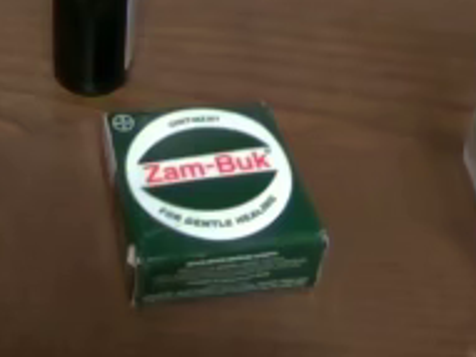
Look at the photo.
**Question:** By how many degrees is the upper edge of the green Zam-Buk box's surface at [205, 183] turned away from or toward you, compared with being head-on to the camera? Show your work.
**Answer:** Normal (right, down, forward): (0.09, -0.62, -0.78)
Result: 38 degrees away from me

